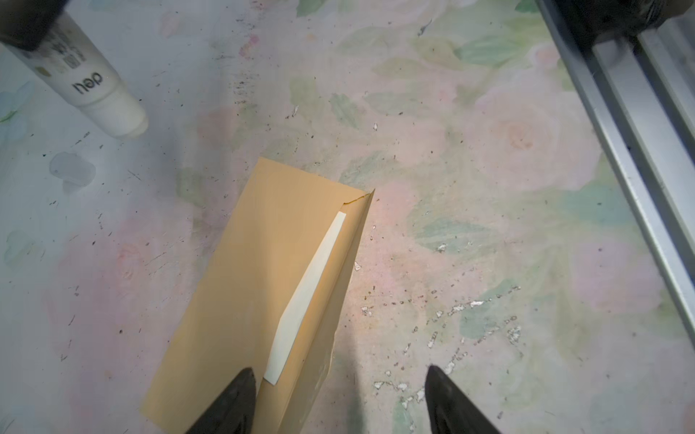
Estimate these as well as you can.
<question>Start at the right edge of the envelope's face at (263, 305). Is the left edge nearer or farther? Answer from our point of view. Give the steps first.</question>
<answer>Normal (right, down, forward): [-0.17, -0.31, -0.94]
Result: Farther</answer>
